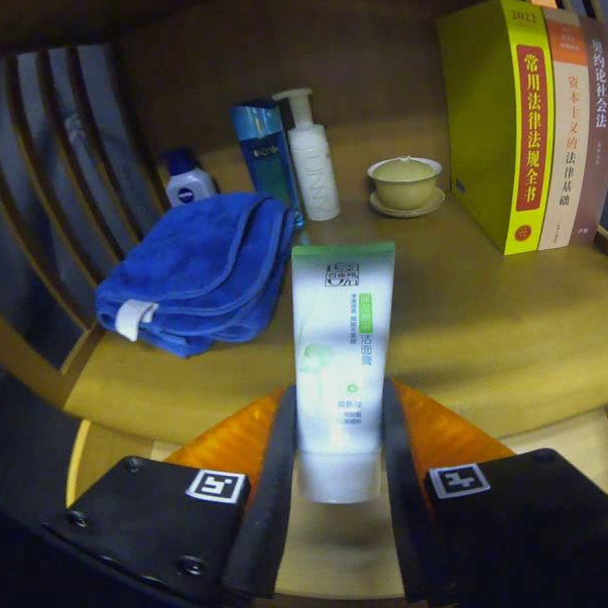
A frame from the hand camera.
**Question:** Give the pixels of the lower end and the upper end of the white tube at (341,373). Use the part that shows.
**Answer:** (336,502) and (346,241)

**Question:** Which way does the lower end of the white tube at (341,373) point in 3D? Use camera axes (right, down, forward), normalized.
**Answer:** (-0.05, 0.99, -0.11)

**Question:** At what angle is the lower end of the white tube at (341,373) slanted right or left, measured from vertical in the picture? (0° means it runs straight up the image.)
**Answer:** Left by 2 degrees

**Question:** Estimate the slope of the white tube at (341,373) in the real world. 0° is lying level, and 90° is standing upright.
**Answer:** 35 degrees

